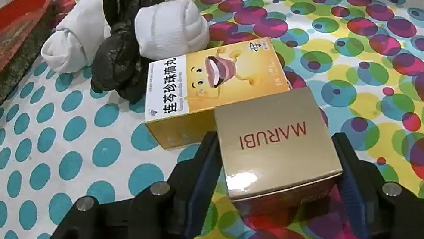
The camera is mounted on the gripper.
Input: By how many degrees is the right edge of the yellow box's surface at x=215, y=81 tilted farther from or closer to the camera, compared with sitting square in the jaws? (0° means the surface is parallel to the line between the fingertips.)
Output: closer by 3 deg
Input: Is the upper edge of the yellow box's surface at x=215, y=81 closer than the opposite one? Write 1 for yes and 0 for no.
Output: 0
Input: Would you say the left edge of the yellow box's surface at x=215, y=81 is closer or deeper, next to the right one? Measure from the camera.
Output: deeper
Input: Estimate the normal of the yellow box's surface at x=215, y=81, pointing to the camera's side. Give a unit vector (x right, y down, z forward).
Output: (-0.22, -0.55, -0.81)
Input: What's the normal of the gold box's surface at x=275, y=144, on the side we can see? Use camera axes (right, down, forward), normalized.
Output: (-0.23, -0.48, -0.84)
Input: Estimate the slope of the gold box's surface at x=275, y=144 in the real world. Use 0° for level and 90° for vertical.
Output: 5 deg
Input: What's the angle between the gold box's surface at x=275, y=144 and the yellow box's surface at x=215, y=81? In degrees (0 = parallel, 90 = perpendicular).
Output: 4 deg
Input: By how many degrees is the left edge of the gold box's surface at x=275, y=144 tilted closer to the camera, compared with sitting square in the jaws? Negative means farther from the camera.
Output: -3
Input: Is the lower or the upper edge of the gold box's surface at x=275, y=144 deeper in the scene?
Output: upper
